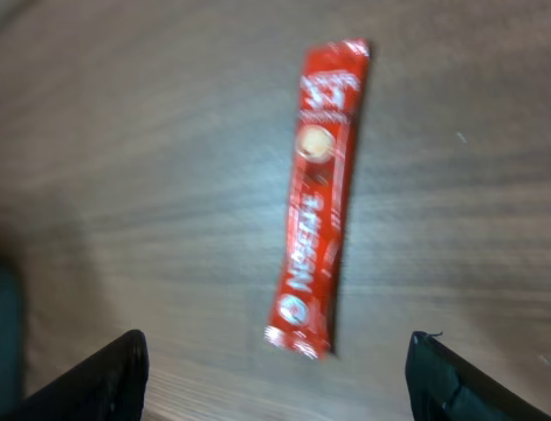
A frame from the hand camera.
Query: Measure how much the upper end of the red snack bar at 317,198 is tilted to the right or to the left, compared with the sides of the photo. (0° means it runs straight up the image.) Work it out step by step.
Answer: Ends: upper 340,36; lower 295,354
Result: right by 8°
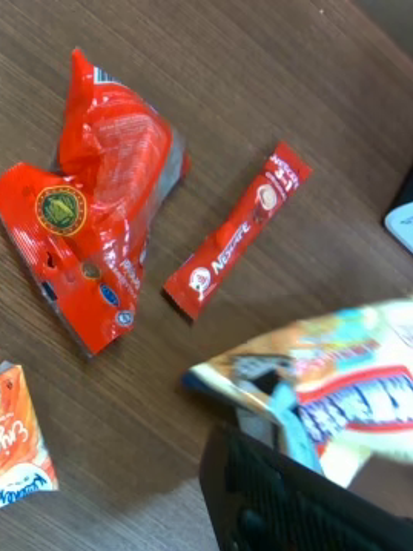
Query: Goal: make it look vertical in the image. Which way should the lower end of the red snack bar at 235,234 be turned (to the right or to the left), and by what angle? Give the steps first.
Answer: Ends: lower 176,307; upper 302,152
Result: turn it right by 39°
